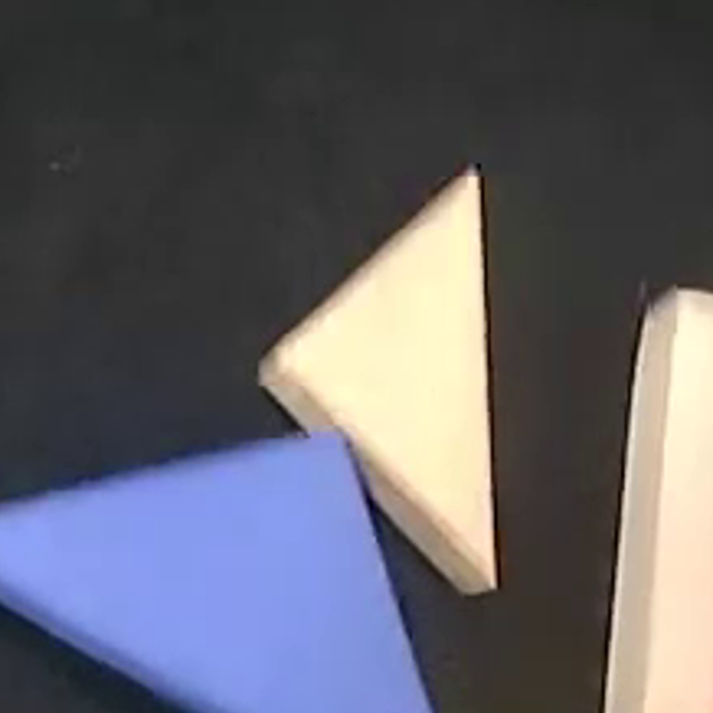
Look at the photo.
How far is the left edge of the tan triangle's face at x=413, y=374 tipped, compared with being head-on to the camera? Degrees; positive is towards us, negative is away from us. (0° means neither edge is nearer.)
24

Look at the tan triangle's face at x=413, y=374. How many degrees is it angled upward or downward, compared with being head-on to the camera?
20° up.

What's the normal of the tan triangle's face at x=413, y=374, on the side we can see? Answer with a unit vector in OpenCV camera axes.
x=0.36, y=-0.33, z=-0.87

